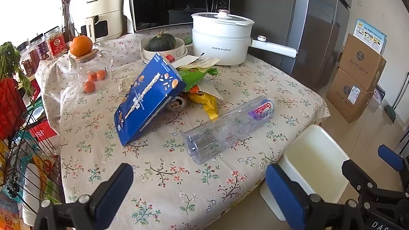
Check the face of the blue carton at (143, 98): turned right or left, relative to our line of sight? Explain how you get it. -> Normal (right, down, forward): x=-0.44, y=-0.12, z=-0.89
Result: Left.
